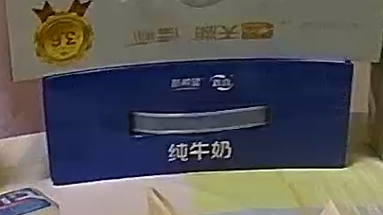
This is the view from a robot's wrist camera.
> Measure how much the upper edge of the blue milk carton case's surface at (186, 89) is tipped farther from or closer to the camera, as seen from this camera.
closer by 9°
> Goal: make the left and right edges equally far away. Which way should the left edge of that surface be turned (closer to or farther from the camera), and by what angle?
turn it farther from the camera by 3°
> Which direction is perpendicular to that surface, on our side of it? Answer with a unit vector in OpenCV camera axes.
[0.06, 0.18, -0.98]
